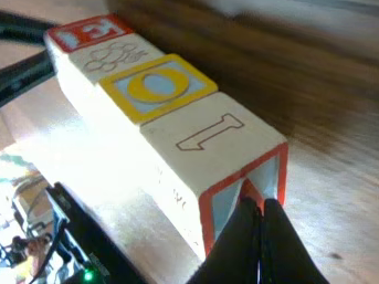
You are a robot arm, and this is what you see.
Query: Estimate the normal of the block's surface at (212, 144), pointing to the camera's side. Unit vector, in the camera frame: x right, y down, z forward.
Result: (-0.09, -0.72, -0.69)
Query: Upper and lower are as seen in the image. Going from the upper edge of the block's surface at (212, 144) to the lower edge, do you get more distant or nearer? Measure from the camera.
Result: nearer
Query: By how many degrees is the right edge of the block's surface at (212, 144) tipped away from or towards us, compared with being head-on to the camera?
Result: towards by 4°
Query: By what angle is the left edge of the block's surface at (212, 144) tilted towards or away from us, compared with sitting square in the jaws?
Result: towards by 1°
